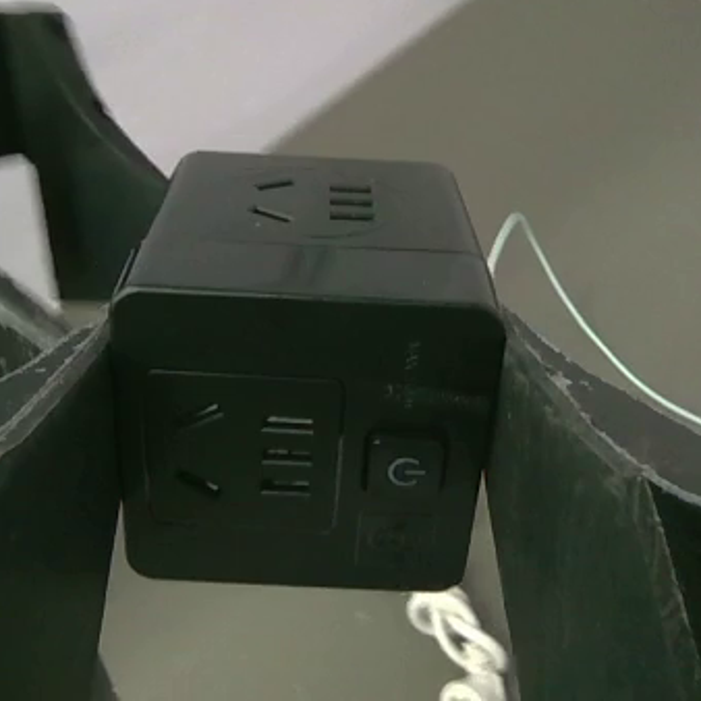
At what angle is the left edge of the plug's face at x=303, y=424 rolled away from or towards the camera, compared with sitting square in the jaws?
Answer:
away by 1°
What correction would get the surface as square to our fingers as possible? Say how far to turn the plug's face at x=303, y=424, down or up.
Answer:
turn it down by 29°
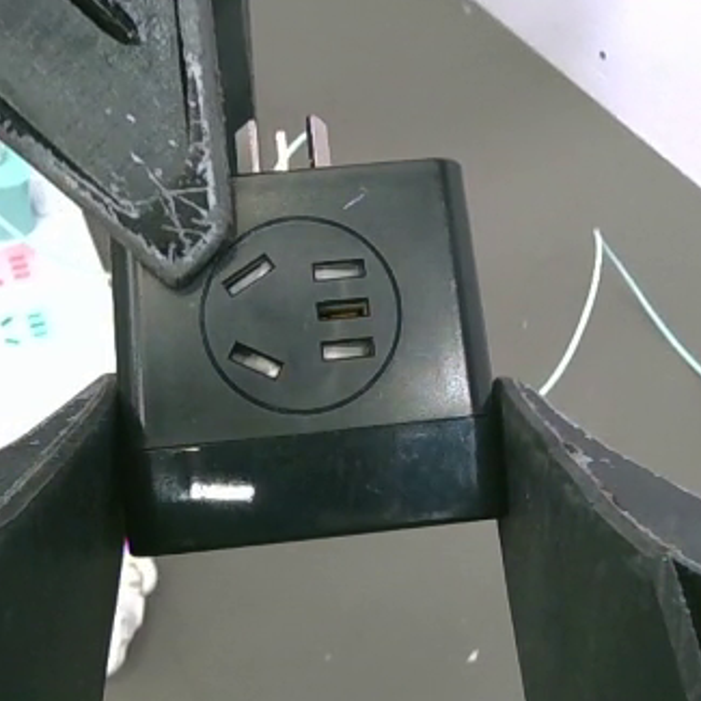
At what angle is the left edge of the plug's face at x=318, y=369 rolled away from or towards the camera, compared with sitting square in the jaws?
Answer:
towards by 4°
